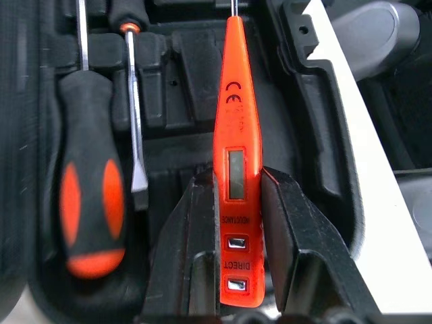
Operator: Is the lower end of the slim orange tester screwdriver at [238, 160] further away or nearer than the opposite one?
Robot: nearer
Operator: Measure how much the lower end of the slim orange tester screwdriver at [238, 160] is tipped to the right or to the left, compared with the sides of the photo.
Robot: 2 degrees right
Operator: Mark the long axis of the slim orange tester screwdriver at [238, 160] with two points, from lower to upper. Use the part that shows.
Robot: [242, 307] and [234, 12]
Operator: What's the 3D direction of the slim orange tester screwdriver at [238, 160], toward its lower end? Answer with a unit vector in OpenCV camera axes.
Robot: [0.02, 0.99, -0.10]
